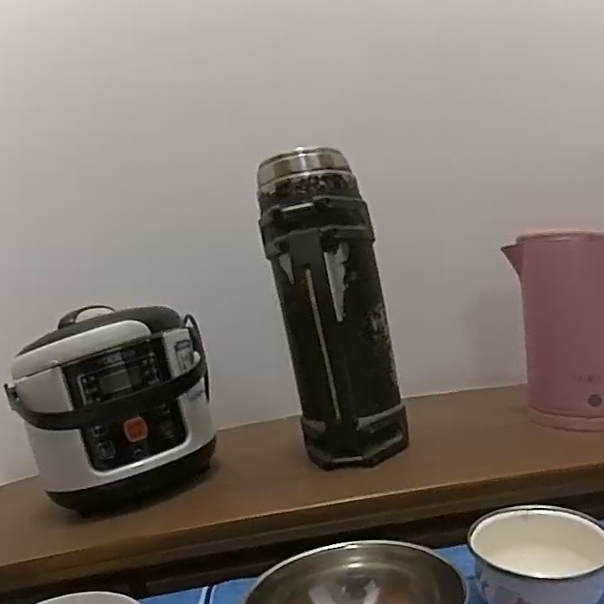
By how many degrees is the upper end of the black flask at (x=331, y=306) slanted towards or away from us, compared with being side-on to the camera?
Away by 1°.
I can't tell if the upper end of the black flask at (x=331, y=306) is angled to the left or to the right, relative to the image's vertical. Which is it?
Left.
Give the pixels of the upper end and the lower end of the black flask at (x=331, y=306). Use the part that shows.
(x=294, y=149) and (x=361, y=467)
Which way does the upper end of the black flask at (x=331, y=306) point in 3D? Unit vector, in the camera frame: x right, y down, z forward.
[-0.20, -0.98, 0.03]
